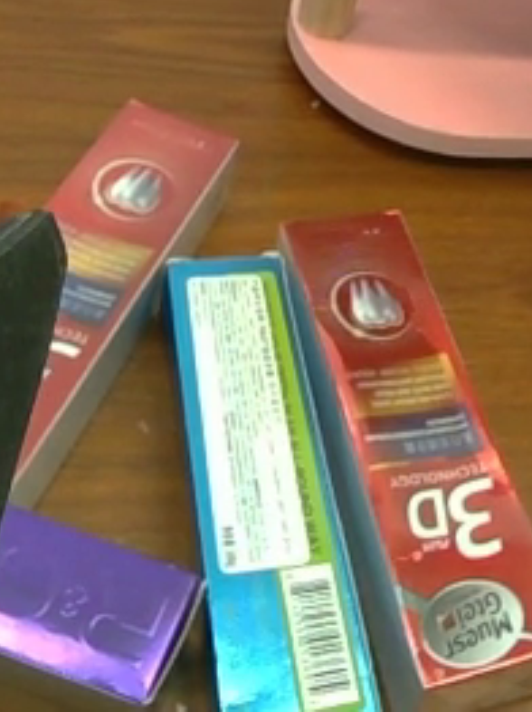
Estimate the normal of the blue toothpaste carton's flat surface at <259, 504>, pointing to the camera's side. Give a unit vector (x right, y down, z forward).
x=0.14, y=-0.56, z=-0.82

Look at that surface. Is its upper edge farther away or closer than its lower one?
farther away

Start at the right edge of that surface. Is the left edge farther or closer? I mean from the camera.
closer

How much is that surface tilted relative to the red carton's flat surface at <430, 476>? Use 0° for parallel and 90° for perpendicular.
0 deg

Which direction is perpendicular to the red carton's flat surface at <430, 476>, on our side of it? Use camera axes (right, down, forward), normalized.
x=0.13, y=-0.56, z=-0.82

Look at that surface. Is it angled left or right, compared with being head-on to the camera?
right

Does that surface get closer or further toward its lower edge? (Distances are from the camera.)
closer

